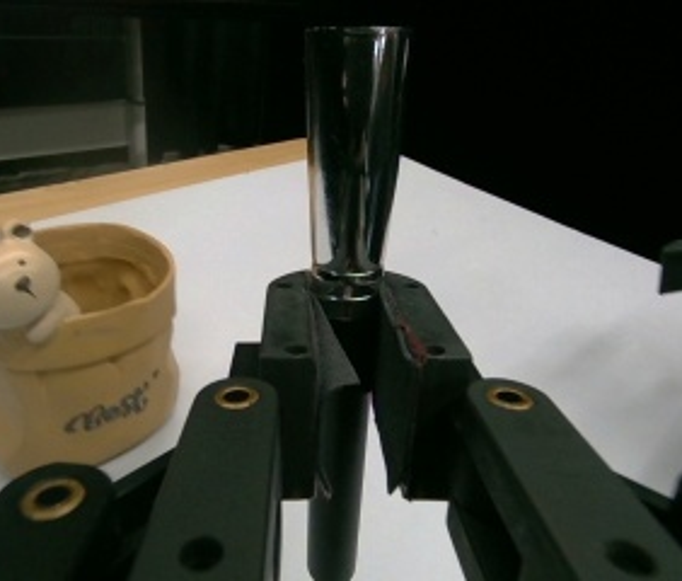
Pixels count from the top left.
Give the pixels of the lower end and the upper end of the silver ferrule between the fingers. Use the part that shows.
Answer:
(351, 301) and (356, 26)
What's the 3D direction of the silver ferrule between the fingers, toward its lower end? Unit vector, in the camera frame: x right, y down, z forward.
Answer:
(-0.01, 0.88, 0.48)
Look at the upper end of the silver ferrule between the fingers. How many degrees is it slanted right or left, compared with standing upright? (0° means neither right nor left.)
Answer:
10° left
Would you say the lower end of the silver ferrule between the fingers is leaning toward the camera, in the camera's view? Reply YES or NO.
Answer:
NO
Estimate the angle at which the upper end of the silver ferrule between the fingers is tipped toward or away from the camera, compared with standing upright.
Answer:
4° away
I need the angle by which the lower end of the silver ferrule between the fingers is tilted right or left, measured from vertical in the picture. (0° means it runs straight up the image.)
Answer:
1° left
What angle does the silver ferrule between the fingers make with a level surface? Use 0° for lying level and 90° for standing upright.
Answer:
79°
